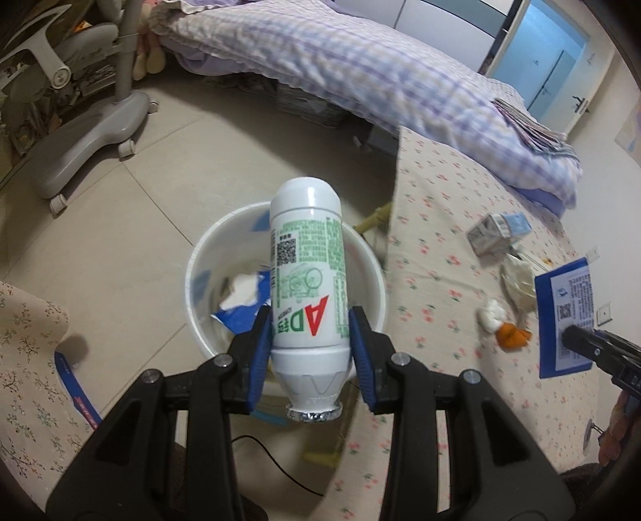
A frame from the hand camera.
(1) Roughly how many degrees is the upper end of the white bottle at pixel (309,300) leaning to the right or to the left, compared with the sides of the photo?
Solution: Left by 2°.
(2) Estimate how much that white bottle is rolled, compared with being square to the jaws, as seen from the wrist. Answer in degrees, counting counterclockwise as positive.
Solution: 2
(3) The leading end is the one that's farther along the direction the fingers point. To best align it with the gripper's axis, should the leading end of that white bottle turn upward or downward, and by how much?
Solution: Turn it down by 57°.
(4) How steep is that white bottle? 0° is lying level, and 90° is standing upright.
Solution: 12°.
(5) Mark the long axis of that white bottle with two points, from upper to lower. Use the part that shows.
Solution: (305,177) and (313,421)
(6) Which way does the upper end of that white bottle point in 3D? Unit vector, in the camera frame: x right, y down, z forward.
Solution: (-0.04, -0.96, 0.26)
